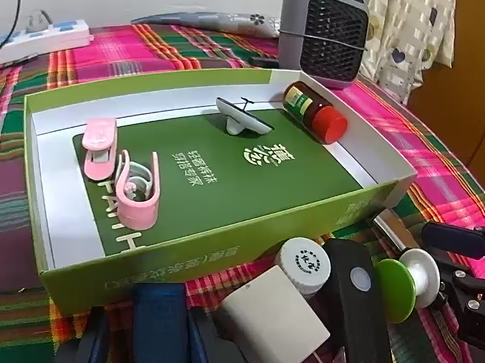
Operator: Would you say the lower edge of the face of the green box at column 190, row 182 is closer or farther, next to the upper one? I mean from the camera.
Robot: Closer.
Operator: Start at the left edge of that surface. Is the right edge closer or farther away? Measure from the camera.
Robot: Farther away.
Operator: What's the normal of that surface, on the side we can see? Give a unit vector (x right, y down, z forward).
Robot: (0.25, -0.73, -0.64)
